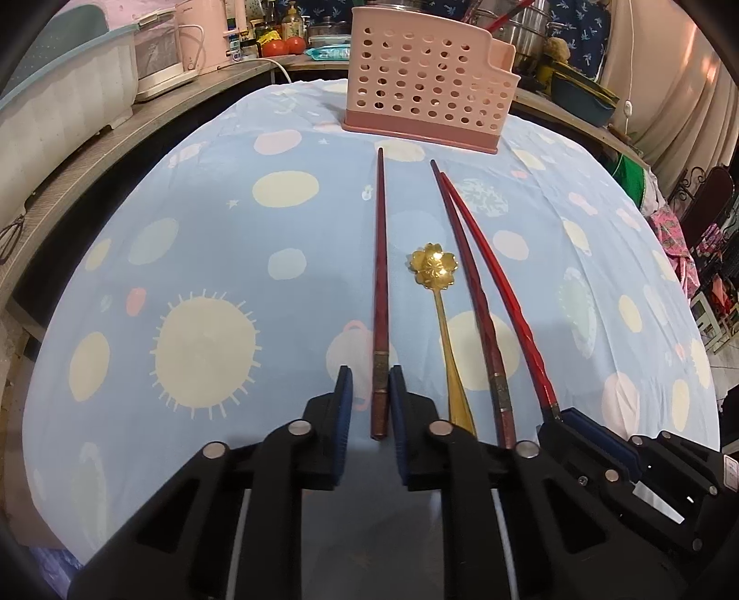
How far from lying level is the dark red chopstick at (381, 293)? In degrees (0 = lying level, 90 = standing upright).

0 degrees.

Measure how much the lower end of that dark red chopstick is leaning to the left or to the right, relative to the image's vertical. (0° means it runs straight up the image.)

0 degrees.

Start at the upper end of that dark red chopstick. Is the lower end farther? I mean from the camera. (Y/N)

N

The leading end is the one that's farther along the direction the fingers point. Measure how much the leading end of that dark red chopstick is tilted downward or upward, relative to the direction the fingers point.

Up by 42 degrees.

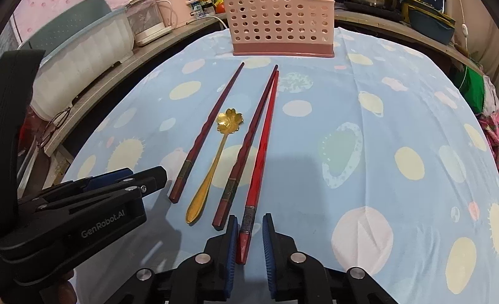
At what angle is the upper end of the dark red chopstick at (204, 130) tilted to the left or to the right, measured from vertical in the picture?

Right by 27 degrees.

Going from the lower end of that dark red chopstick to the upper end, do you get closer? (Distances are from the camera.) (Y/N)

N

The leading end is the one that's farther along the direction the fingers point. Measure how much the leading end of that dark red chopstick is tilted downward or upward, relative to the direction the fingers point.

Up by 43 degrees.

